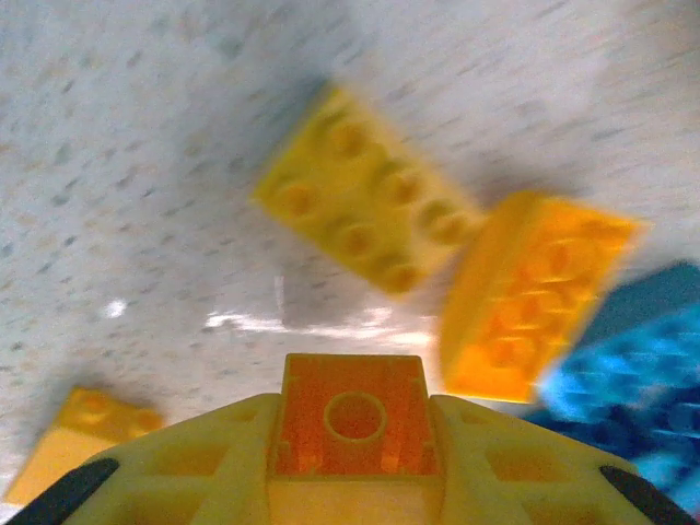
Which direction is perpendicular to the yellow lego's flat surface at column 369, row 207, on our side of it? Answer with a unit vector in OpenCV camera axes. (0.15, 0.46, -0.87)
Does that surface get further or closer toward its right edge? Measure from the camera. further
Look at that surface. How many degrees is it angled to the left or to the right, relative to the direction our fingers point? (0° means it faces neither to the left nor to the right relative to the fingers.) right by 10°
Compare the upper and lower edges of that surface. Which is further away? lower
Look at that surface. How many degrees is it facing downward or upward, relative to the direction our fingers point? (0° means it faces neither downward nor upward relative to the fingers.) down by 1°
